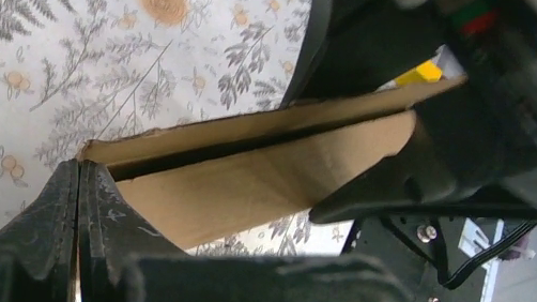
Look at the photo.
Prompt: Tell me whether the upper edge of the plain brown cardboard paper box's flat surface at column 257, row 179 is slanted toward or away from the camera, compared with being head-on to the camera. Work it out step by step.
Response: Normal (right, down, forward): (0.69, 0.11, -0.72)
Result: toward

